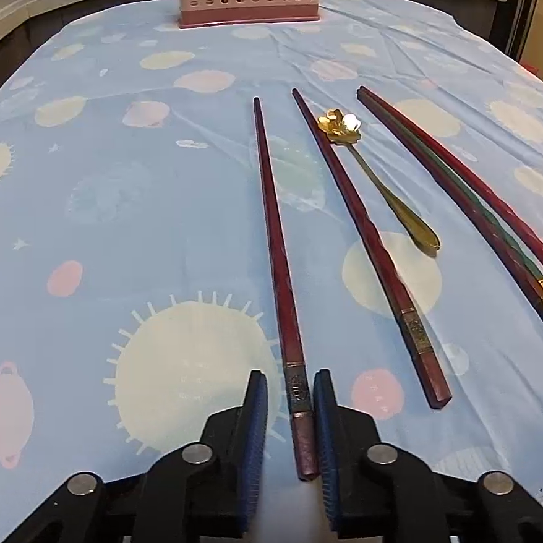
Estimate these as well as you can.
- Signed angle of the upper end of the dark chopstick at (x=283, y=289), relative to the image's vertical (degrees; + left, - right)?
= 8
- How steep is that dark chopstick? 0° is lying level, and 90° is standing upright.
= 0 degrees
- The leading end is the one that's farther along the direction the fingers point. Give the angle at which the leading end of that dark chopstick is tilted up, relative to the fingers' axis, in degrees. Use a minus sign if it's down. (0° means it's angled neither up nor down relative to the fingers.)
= 38
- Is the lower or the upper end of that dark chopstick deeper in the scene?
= the upper end
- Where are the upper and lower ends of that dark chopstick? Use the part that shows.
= (x=256, y=98) and (x=311, y=480)
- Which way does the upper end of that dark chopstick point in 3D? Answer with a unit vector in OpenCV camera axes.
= (-0.10, -0.78, 0.62)
